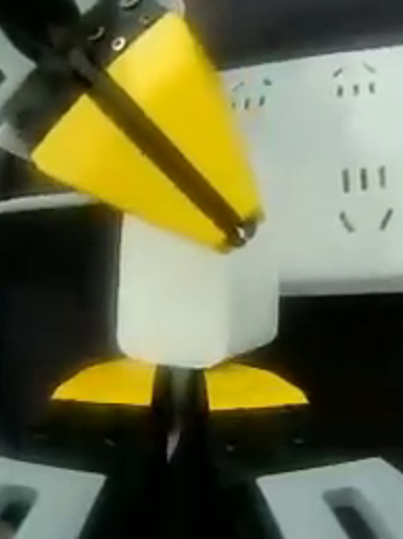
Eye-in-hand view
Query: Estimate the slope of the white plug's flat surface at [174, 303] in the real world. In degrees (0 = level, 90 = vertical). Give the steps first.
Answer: Normal (right, down, forward): [-0.26, -0.15, -0.95]
Up: [-0.35, -0.33, -0.88]
Result: 12 degrees
